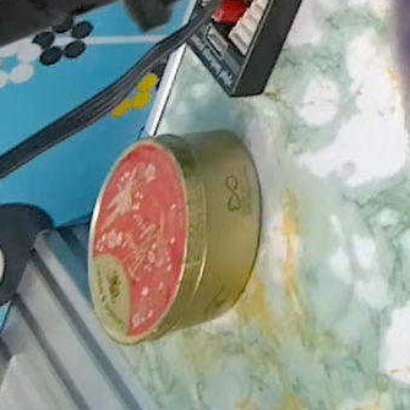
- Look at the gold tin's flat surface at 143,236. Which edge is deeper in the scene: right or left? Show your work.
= Normal (right, down, forward): (-0.85, 0.06, -0.52)
Result: Left
